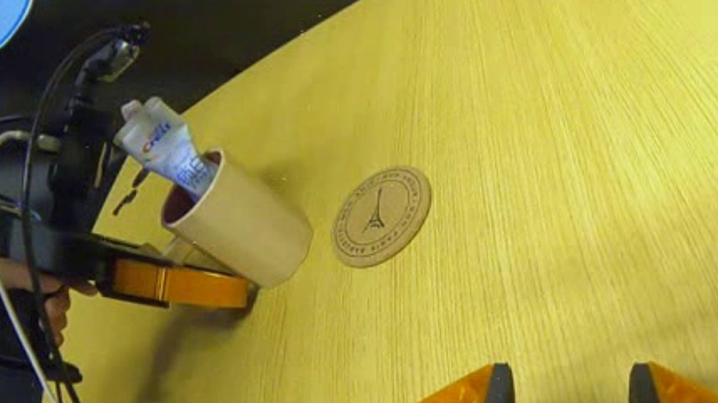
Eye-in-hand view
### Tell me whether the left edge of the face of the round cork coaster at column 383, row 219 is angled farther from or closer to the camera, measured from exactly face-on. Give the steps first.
Normal (right, down, forward): x=-0.63, y=-0.54, z=-0.56
Result: Farther.

